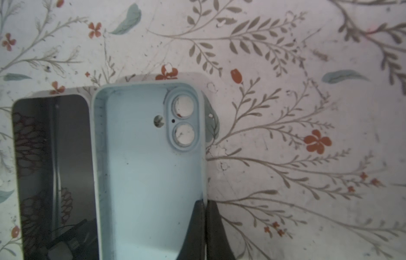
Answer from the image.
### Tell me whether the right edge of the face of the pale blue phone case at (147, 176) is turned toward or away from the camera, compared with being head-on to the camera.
toward

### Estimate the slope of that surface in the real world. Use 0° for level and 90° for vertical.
3°

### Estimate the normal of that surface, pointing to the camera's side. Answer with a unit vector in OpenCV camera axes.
x=-0.22, y=0.05, z=-0.97

